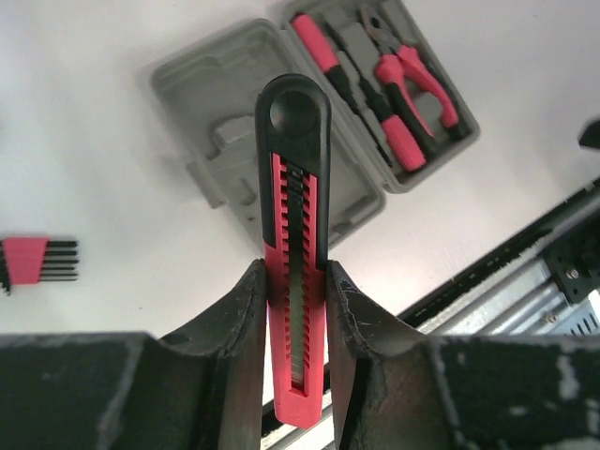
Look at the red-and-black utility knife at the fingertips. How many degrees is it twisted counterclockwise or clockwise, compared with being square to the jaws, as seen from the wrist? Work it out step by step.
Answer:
Ends: upper (294, 74); lower (298, 428)
Axis, lower to upper (right, down, forward): [-0.01, -0.90, -0.43]
Fingers: [0.00, -0.77, 0.64]
Result: 0°
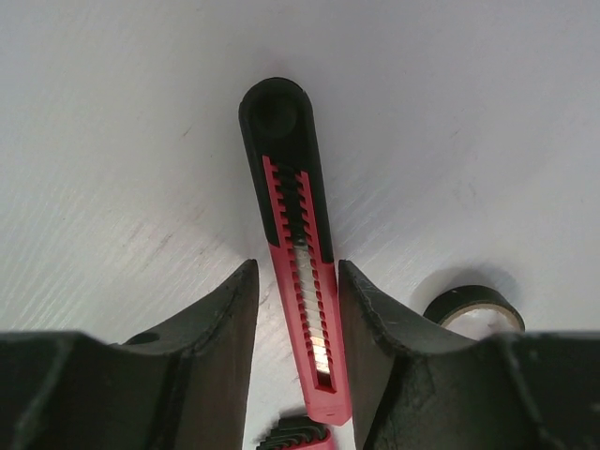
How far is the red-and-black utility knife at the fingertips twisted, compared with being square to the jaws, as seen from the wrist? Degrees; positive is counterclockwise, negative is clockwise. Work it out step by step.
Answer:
Ends: upper (271, 78); lower (331, 426)
Axis, lower to upper (right, down, forward): [-0.15, -0.91, -0.39]
Fingers: [0.00, -0.77, 0.64]
Result: 9
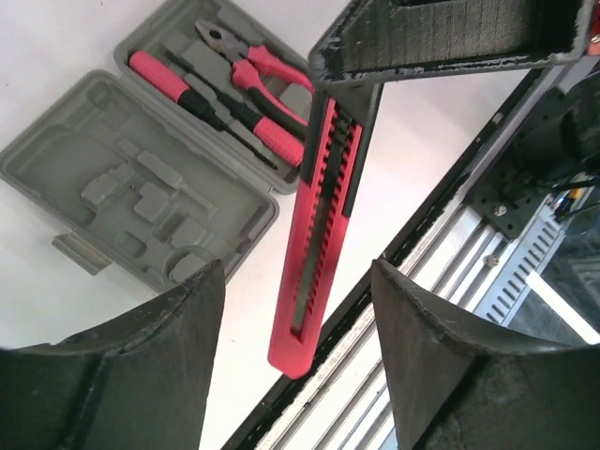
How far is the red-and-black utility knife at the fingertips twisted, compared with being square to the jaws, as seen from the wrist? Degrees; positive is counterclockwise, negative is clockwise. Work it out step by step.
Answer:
Ends: upper (351, 80); lower (288, 377)
Axis, lower to upper (right, down, forward): [0.17, -0.91, -0.38]
Fingers: [0.00, -0.77, 0.64]
Result: -12
